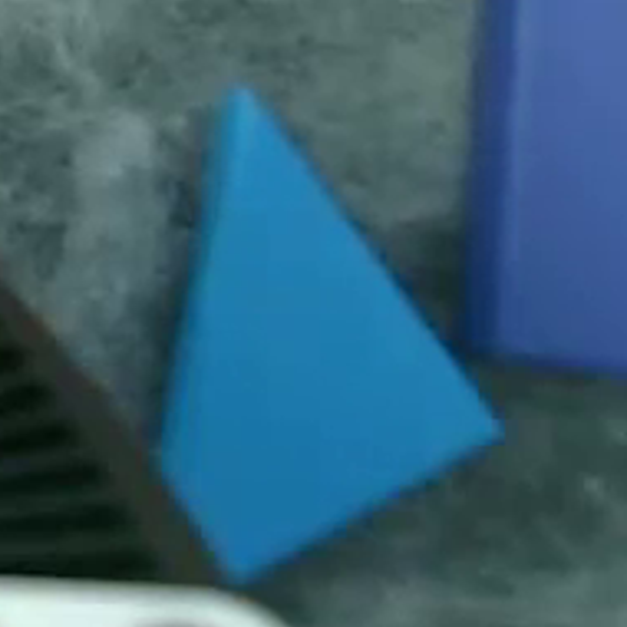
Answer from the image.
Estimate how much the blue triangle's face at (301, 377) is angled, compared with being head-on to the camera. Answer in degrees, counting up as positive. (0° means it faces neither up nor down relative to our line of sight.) -5
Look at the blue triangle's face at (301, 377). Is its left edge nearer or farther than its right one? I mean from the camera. nearer
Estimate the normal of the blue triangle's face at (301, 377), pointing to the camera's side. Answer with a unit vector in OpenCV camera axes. (0.20, 0.04, -0.98)
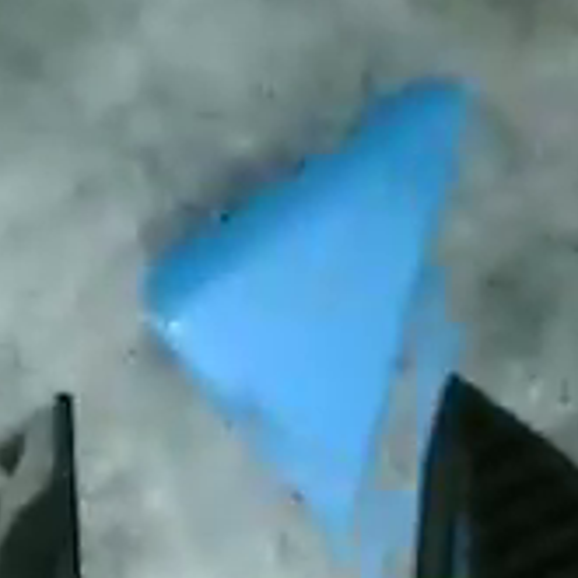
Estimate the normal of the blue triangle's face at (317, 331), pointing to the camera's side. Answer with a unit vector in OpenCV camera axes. (0.11, 0.46, -0.88)
